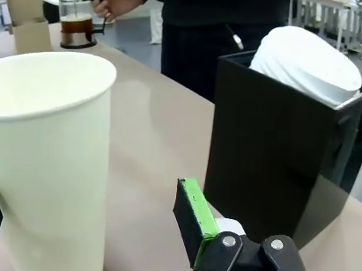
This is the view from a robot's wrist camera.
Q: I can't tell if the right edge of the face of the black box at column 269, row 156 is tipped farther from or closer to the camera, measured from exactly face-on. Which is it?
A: closer
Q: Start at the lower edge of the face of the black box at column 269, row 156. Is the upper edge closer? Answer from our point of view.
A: yes
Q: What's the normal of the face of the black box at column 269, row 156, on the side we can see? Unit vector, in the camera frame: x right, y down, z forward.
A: (-0.80, 0.27, -0.53)
